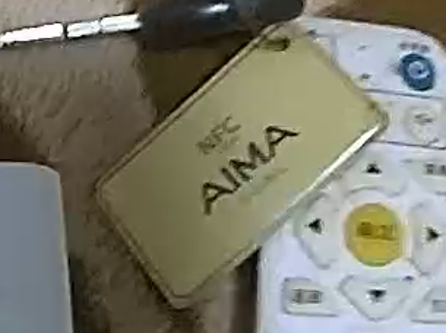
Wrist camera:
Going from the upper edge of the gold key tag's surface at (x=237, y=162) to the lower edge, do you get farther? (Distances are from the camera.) no
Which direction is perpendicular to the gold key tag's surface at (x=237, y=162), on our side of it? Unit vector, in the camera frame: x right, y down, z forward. (-0.19, -0.31, -0.93)
